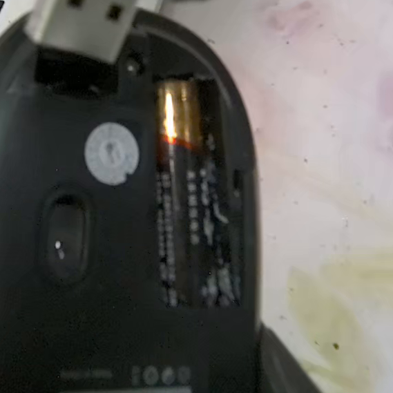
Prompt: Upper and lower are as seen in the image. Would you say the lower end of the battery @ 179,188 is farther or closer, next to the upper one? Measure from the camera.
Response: closer

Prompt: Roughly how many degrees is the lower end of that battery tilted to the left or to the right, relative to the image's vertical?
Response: 0°

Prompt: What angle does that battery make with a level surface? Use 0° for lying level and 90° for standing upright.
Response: 3°

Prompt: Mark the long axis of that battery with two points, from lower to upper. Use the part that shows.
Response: 179,307 and 179,78

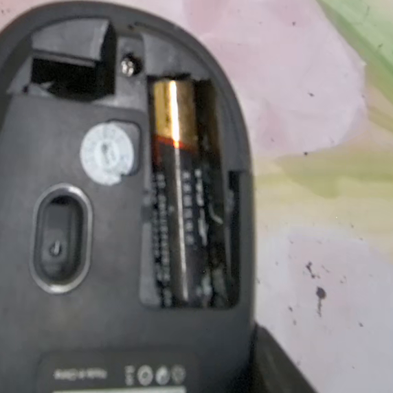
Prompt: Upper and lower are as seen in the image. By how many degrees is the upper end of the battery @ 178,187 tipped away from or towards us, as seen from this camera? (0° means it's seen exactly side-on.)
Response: 5° away

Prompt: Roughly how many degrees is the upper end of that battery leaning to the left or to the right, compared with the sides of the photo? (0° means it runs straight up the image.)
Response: 3° left

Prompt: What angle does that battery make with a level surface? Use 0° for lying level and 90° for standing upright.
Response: 4°

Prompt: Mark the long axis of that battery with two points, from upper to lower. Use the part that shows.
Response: 172,78 and 185,306

